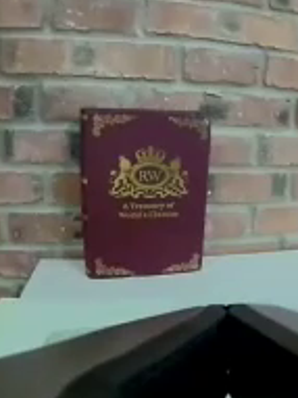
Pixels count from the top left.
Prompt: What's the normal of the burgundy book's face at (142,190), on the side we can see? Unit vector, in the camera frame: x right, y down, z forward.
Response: (0.09, 0.33, -0.94)

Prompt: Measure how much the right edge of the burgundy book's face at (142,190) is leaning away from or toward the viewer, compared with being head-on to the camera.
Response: Away by 4 deg

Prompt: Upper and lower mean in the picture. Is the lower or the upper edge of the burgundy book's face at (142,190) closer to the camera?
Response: Upper

